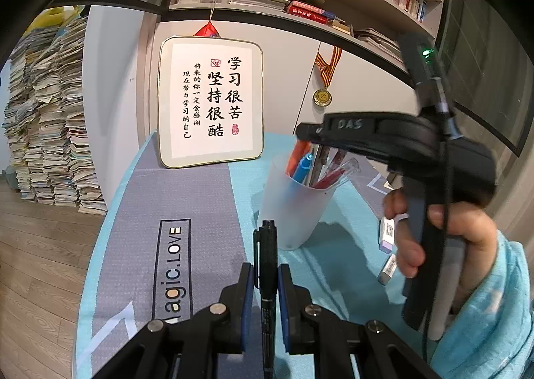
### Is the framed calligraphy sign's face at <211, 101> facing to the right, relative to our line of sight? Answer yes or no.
Yes

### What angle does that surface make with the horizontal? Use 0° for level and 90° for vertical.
64°

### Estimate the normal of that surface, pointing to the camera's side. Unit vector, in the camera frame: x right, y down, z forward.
[0.51, 0.21, -0.83]

